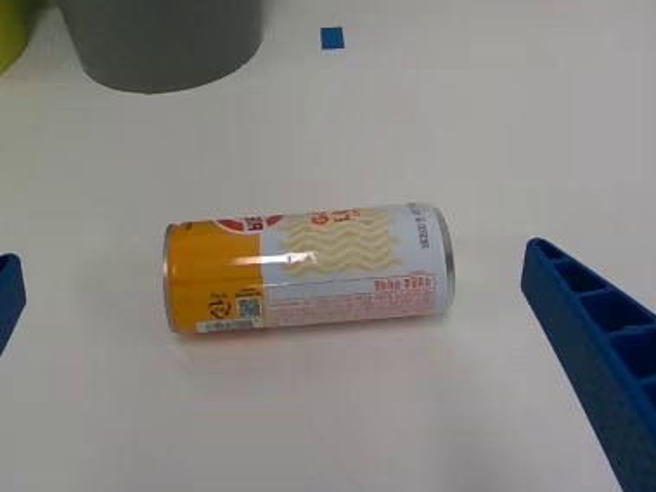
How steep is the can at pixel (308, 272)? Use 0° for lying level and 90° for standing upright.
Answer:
1°
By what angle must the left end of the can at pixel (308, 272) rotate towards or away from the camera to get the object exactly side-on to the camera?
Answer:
turn it 2° away from the camera
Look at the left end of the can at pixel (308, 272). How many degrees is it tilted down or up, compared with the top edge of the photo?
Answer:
5° down
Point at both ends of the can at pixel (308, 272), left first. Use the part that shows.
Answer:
(164, 284) and (453, 258)
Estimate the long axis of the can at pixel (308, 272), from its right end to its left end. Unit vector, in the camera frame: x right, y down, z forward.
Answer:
[-0.99, 0.10, -0.06]
